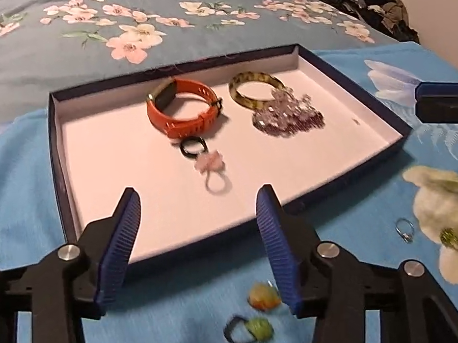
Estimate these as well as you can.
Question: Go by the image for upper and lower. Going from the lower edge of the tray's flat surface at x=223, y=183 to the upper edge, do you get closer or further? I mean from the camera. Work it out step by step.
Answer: Normal (right, down, forward): x=0.11, y=-0.65, z=-0.75
Result: Further

